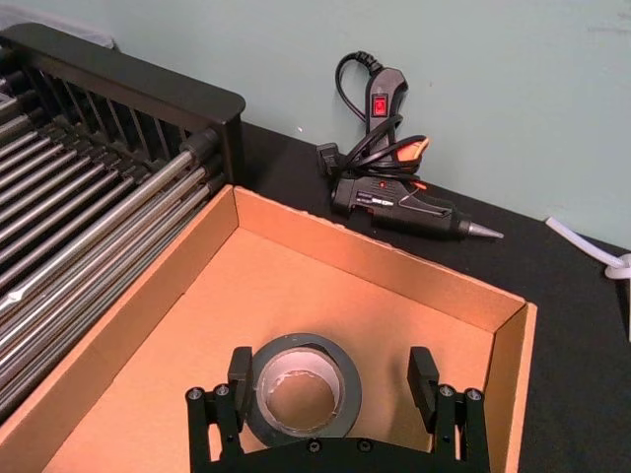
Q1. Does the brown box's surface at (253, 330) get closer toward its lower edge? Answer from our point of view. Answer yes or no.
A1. yes

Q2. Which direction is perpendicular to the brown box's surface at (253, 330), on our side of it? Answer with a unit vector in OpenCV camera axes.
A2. [0.03, -0.64, -0.76]

